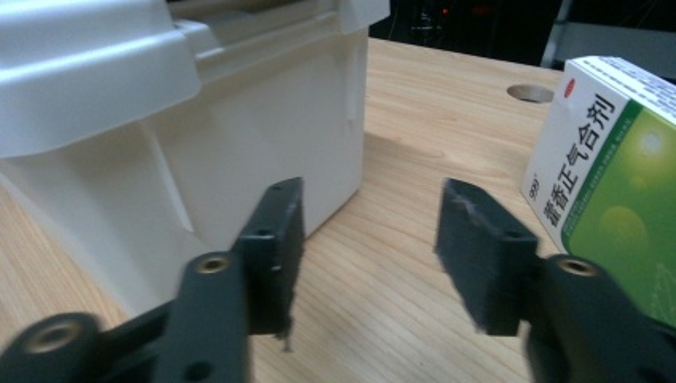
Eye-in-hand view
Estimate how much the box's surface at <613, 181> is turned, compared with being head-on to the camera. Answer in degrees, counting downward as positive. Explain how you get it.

Normal (right, down, forward): (-1.00, 0.03, 0.01)
Result: 2

